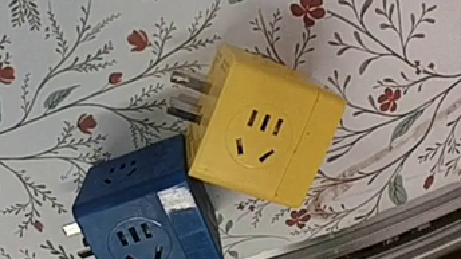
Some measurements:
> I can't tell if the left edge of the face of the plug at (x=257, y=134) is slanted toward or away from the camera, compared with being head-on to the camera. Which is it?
Toward the camera
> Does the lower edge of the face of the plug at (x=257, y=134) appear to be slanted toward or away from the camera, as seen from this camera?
Away from the camera
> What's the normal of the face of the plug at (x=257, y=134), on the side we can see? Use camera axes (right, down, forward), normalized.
(0.12, 0.29, -0.95)
